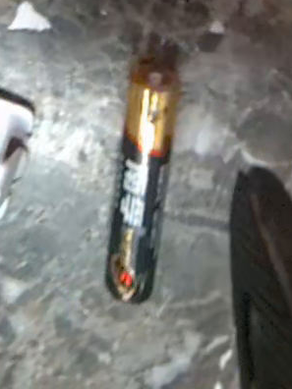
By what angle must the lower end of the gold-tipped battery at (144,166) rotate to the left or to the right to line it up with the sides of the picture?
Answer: Turn it to the right by 7°.
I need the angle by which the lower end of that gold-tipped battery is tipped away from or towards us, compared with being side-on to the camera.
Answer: Away from us by 32°.
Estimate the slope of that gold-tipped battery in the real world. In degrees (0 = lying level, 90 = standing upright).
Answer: 0°.
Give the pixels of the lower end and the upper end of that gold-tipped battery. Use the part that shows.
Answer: (127,302) and (158,47)
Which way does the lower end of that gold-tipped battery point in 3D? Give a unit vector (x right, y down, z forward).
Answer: [-0.13, 0.83, 0.54]
